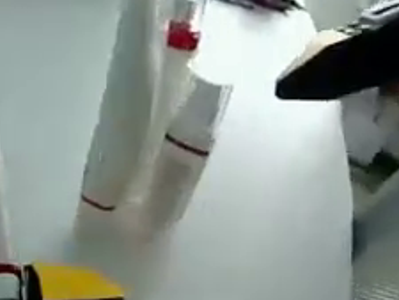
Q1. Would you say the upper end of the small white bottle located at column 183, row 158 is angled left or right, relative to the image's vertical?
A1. Right.

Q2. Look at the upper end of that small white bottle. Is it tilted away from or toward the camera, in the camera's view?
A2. Toward the camera.

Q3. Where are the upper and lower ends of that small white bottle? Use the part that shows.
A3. column 209, row 78 and column 150, row 235

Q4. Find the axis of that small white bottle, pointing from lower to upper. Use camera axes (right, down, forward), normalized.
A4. x=0.32, y=-0.82, z=-0.47

